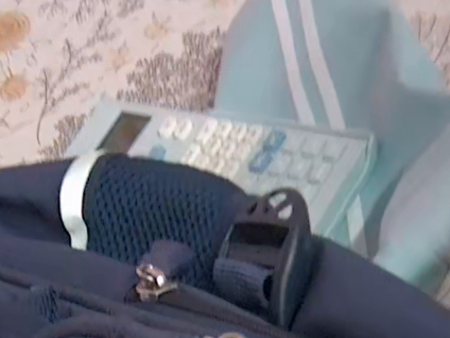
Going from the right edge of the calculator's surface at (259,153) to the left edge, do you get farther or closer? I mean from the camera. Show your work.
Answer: Normal (right, down, forward): x=-0.23, y=-0.76, z=-0.60
Result: Farther.
